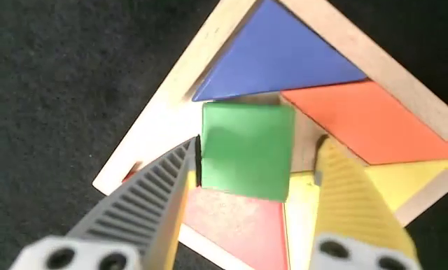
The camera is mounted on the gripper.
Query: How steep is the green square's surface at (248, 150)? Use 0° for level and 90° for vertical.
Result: 7°
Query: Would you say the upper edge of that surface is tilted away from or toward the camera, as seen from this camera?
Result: toward
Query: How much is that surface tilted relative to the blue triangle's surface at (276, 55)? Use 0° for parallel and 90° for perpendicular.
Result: 10°
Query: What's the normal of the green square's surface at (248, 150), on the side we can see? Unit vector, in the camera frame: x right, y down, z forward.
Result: [-0.14, 0.28, -0.95]
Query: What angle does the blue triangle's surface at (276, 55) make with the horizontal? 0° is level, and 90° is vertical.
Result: 3°
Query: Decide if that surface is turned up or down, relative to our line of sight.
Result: down
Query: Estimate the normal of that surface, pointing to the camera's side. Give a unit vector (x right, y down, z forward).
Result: [-0.08, 0.43, -0.90]
